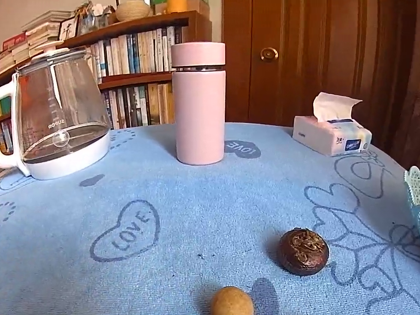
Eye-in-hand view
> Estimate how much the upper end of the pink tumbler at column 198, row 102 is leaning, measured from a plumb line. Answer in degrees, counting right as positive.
-2
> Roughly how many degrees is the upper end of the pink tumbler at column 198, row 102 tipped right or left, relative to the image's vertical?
2 degrees left.
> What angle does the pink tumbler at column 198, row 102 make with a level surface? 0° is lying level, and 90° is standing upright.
88 degrees.
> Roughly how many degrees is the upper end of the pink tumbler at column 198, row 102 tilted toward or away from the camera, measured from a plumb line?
0 degrees.
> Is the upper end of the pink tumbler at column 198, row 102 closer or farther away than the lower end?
Closer.
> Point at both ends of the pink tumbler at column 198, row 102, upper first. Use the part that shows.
column 196, row 42 and column 201, row 164
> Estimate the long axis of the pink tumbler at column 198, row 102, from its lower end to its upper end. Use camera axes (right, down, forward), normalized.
[-0.02, -0.93, -0.38]
